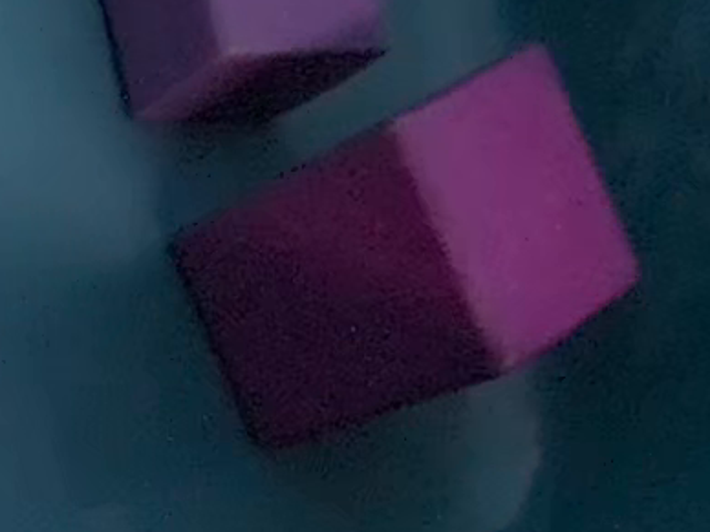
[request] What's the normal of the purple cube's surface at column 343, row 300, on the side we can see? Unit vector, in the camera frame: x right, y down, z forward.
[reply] x=-0.41, y=0.25, z=-0.88
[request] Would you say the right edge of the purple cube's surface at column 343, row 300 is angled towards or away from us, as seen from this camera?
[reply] towards us
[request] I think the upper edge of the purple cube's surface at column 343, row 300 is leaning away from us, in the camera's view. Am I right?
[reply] no
